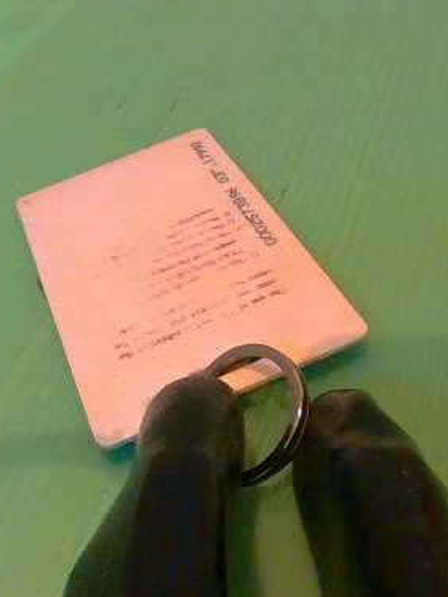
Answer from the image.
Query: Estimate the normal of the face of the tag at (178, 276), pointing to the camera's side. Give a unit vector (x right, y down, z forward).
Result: x=-0.18, y=-0.69, z=-0.70
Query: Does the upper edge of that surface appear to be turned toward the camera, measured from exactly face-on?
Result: No.
